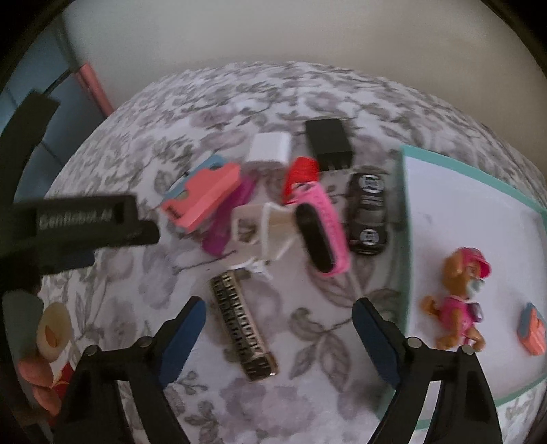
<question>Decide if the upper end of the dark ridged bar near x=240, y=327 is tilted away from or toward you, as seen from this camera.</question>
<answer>away from me</answer>
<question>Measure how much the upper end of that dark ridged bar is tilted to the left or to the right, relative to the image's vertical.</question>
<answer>23° to the left</answer>
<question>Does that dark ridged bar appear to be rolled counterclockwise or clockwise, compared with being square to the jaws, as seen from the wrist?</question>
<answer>counterclockwise</answer>
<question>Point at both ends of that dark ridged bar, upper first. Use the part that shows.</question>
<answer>x=219, y=273 and x=264, y=379</answer>
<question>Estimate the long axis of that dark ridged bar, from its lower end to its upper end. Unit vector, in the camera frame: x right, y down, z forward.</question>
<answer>(-0.42, -0.74, 0.52)</answer>
